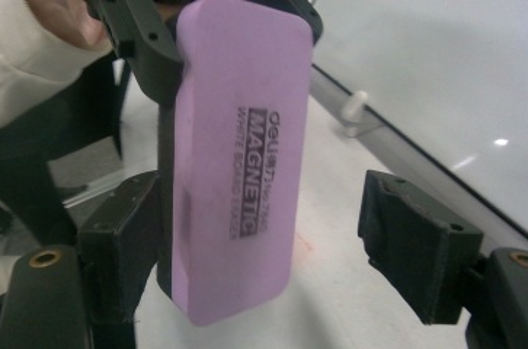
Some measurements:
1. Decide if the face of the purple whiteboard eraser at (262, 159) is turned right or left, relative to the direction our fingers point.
right
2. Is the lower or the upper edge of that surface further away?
lower
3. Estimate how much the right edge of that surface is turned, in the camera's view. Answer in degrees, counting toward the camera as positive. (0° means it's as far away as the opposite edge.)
-38
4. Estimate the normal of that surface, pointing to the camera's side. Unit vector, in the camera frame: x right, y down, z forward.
[0.61, 0.20, -0.76]
